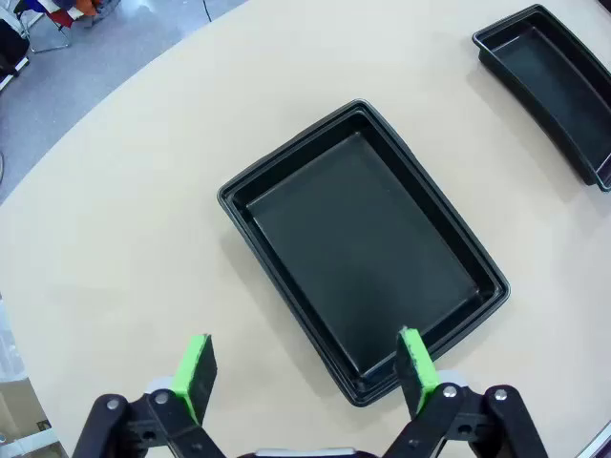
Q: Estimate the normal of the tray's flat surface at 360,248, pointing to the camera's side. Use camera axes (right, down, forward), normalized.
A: (-0.12, -0.19, -0.97)
